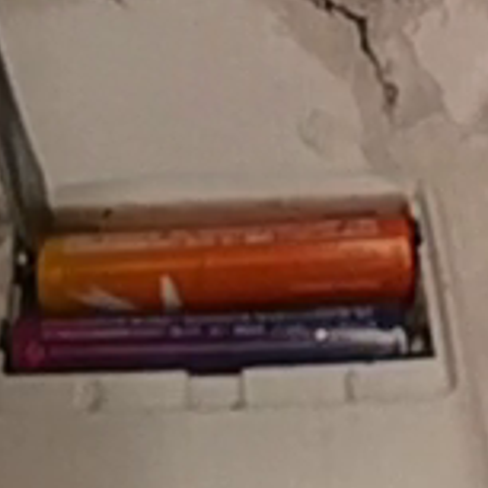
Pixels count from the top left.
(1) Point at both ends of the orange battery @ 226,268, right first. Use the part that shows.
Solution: 416,258 and 36,276
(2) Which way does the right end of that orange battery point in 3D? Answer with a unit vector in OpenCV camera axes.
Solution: [1.00, -0.05, 0.02]
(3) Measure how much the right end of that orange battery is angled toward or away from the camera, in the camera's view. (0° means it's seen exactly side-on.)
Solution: 0 degrees.
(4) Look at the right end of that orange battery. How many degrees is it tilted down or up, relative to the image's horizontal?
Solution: 3 degrees up.
